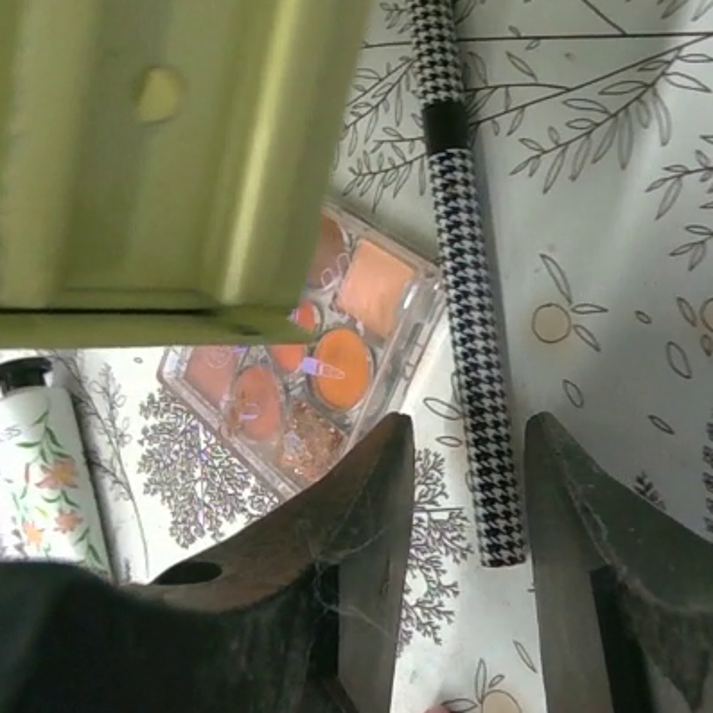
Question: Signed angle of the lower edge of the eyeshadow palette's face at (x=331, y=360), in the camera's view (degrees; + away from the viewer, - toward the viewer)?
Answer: 4

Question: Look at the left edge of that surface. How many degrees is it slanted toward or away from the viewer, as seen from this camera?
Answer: away by 44°

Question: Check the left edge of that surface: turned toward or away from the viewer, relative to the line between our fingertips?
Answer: away

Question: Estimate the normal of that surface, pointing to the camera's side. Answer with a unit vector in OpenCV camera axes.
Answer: [-0.67, 0.05, -0.74]

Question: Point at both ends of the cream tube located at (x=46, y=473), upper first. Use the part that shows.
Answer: (x=12, y=359) and (x=80, y=587)

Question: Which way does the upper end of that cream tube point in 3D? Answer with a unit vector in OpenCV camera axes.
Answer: [-0.34, -0.92, 0.18]

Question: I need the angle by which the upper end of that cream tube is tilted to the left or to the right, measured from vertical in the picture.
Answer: left by 17°

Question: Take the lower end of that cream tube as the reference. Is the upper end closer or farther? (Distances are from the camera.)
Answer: farther

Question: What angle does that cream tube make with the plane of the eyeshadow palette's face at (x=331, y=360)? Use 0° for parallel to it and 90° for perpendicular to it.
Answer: 3°

